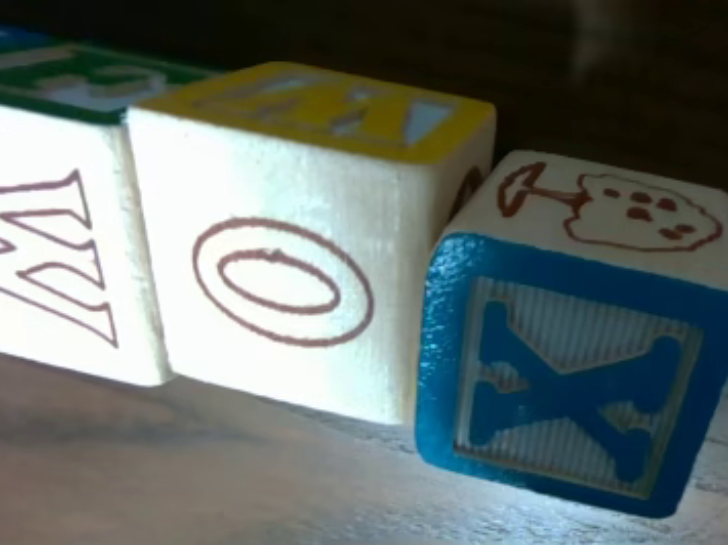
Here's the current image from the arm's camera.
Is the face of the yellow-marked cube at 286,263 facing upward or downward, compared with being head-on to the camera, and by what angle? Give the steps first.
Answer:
Normal (right, down, forward): [-0.35, 0.35, -0.87]
Result: Downward by 22 degrees
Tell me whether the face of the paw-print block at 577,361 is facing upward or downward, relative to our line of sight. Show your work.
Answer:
Normal (right, down, forward): [-0.37, 0.38, -0.85]
Result: Downward
